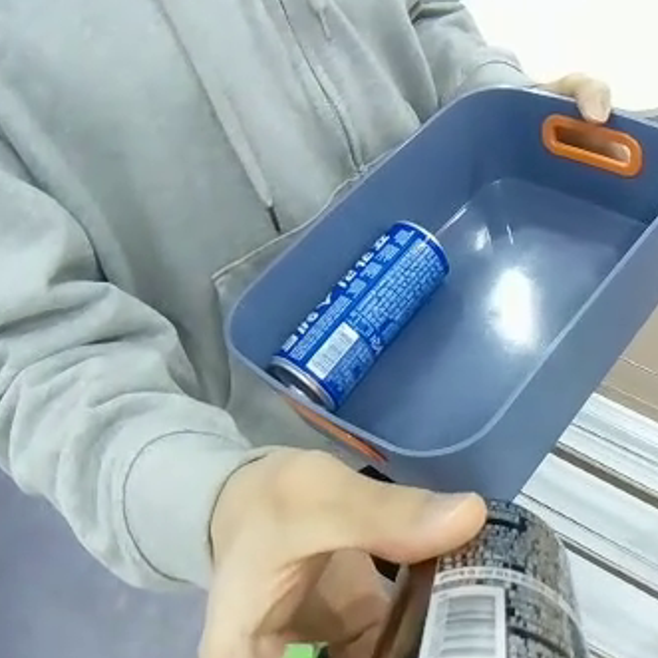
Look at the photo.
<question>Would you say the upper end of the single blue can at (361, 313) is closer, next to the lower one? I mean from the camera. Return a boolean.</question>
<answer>false</answer>
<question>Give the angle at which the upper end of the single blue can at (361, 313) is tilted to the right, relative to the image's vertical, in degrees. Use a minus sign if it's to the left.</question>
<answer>40</answer>
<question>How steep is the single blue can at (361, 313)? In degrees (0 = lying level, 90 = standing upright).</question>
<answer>1°</answer>
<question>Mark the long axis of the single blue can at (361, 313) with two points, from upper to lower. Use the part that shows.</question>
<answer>(430, 233) and (295, 395)</answer>
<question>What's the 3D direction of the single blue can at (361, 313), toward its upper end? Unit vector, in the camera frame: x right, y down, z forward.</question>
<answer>[0.61, -0.73, 0.29]</answer>
